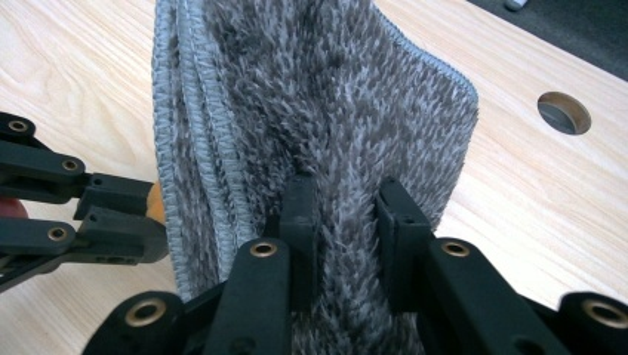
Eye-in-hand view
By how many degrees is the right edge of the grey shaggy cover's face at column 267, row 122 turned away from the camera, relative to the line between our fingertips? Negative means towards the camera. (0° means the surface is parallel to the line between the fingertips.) 0
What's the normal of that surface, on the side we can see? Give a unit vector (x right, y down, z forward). x=0.01, y=0.03, z=-1.00
